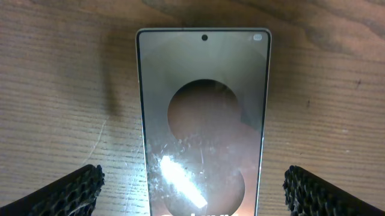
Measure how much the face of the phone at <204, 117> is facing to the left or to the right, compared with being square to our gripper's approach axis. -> 6° right.
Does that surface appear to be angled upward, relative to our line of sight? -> No.
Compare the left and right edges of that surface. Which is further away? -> Right.
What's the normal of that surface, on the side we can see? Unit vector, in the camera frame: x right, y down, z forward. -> [0.09, 0.24, -0.97]
